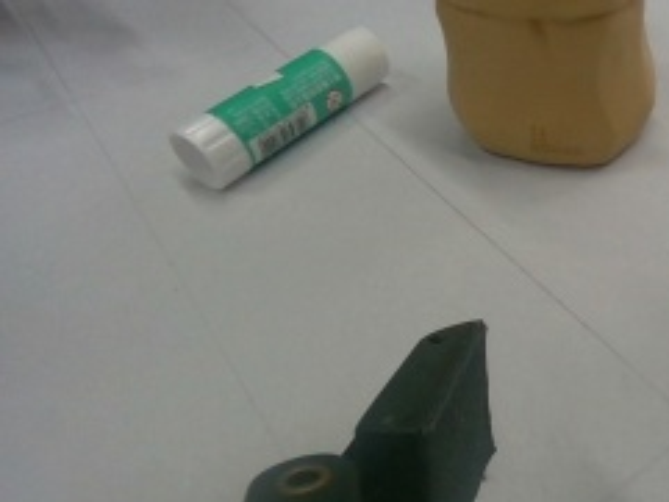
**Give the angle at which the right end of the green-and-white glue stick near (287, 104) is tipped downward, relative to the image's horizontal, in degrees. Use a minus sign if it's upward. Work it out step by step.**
Ends: right (382, 45); left (187, 166)
Result: -32

